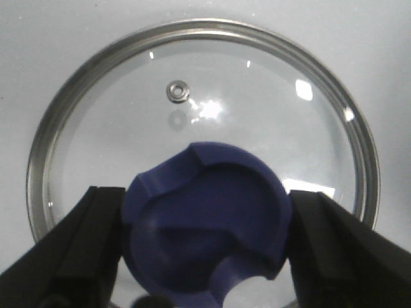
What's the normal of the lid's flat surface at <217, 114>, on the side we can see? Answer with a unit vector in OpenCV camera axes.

(0.02, 0.20, -0.98)

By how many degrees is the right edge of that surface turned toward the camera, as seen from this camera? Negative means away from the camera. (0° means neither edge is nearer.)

-3

